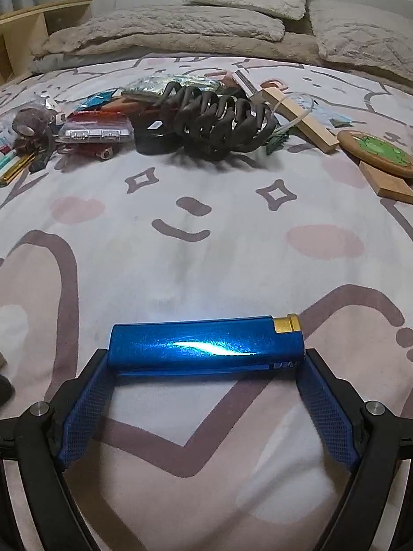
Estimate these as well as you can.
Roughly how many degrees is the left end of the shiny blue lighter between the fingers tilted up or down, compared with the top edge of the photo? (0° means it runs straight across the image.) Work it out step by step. Ends: left (106, 350); right (304, 340)
Result: 3° down.
